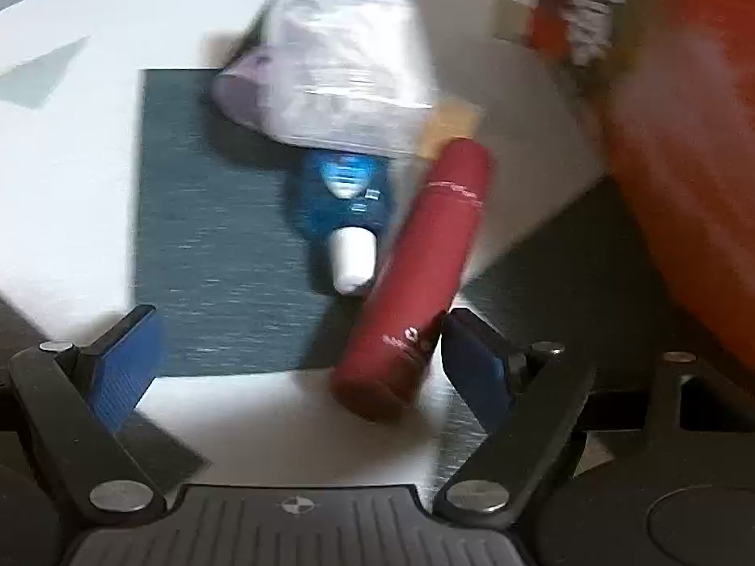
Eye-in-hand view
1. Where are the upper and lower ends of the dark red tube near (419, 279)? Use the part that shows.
(472, 139) and (359, 416)
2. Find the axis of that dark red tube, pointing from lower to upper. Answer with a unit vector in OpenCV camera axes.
(0.36, -0.79, 0.50)
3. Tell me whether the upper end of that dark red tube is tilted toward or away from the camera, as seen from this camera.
Away from the camera.
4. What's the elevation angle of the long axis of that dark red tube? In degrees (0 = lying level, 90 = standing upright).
5 deg.
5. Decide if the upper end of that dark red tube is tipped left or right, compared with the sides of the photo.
Right.
